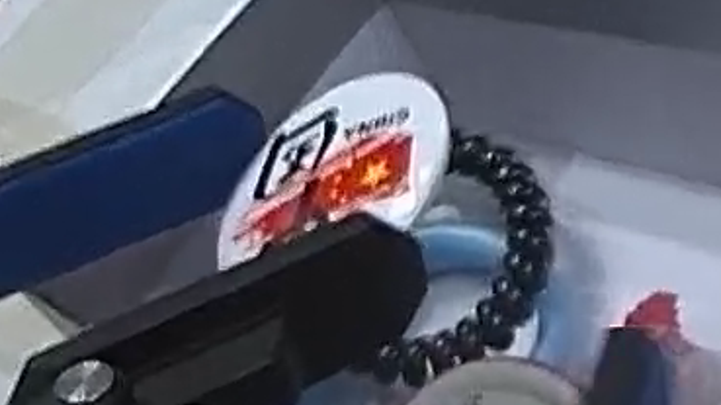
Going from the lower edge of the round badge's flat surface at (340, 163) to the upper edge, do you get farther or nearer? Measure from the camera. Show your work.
Normal (right, down, forward): (-0.59, -0.56, -0.58)
Result: farther
